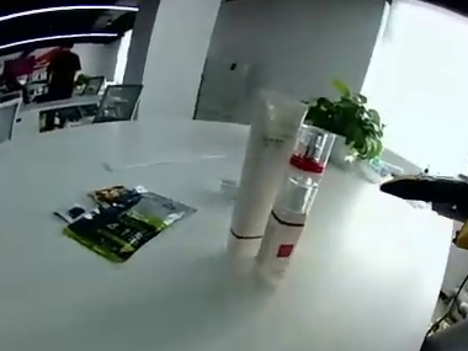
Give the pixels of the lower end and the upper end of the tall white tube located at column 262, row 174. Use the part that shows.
column 240, row 255 and column 284, row 95
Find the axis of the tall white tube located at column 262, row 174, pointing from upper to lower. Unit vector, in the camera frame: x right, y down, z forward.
[-0.21, 0.94, 0.27]
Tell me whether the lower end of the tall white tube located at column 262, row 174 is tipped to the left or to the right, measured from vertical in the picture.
To the left.
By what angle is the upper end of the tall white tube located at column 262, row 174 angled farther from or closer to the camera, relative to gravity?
3 degrees farther from the camera.
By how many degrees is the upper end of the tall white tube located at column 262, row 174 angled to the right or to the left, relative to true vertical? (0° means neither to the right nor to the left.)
0 degrees.
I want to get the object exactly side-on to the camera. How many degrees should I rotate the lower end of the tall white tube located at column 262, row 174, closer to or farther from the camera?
Turn it 16 degrees closer to the camera.
